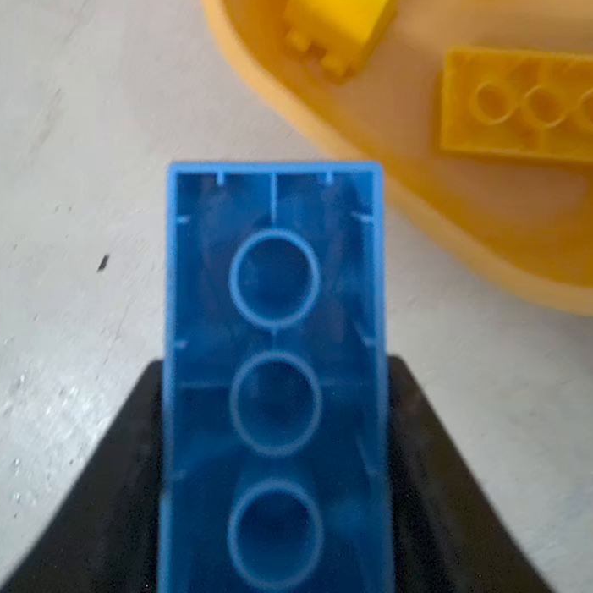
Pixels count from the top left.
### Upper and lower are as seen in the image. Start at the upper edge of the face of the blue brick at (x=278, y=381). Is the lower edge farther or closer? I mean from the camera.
farther

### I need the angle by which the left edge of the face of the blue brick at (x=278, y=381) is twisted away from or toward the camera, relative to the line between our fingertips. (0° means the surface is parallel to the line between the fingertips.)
1 degree toward

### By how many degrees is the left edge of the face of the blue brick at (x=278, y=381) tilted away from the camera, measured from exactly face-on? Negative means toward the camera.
-2

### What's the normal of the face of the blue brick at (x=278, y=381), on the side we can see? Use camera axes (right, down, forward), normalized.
[0.07, 0.16, -0.99]

